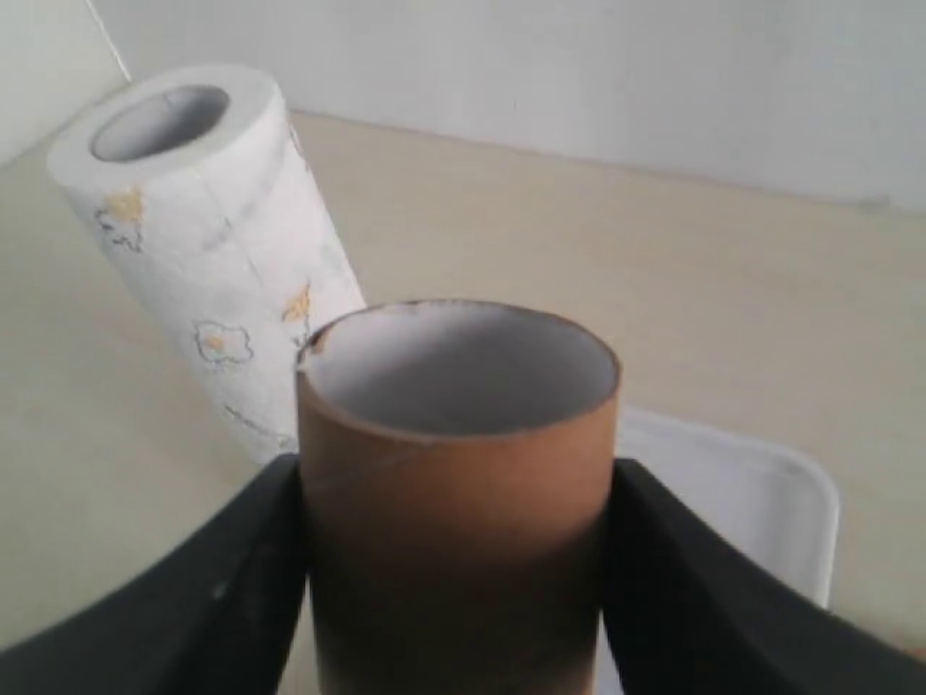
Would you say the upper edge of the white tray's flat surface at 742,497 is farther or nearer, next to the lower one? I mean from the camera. farther
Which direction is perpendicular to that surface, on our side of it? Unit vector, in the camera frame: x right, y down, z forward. (-0.26, -0.67, -0.70)
